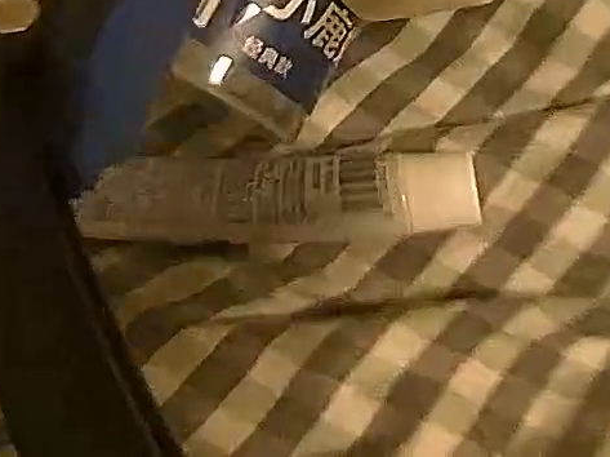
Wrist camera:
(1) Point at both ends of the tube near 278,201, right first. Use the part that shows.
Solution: 481,182 and 74,197
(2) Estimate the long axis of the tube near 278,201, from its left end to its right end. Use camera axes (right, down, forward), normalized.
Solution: [0.97, -0.08, -0.23]
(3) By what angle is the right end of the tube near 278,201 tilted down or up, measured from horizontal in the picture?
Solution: 2° up
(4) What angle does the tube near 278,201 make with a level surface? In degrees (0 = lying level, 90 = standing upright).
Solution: 6°
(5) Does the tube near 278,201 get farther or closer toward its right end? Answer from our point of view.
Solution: closer
